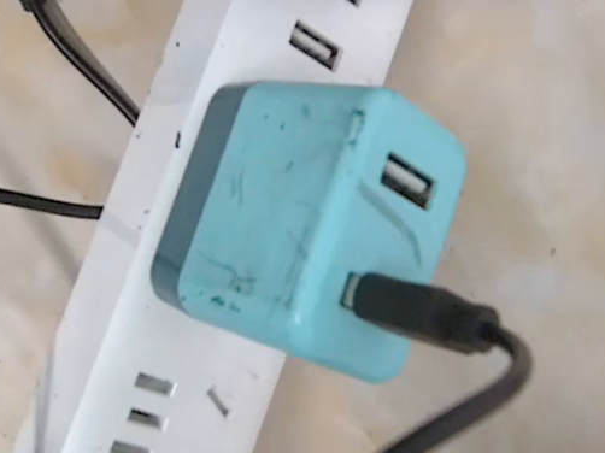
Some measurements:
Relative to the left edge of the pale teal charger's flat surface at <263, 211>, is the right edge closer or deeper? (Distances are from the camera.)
closer
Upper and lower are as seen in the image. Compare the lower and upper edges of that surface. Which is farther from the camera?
upper
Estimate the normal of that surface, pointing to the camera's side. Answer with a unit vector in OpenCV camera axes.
x=-0.66, y=-0.34, z=-0.67
